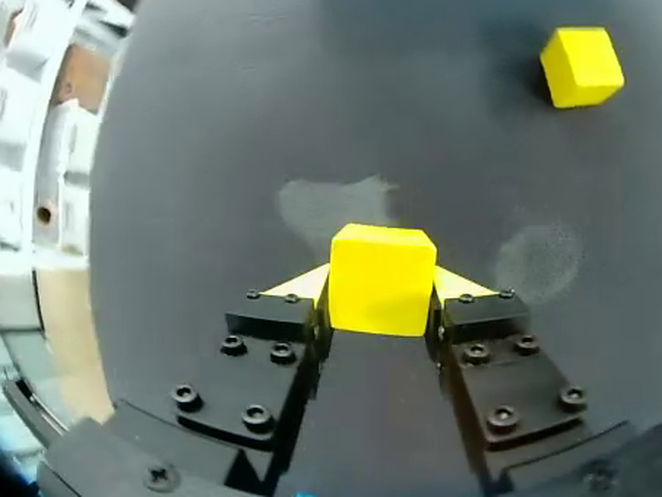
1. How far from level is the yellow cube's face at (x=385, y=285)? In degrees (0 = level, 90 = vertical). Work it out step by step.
Normal (right, down, forward): [-0.24, 0.26, -0.94]
Up: [-0.31, 0.10, -0.95]
Result: 10 deg.
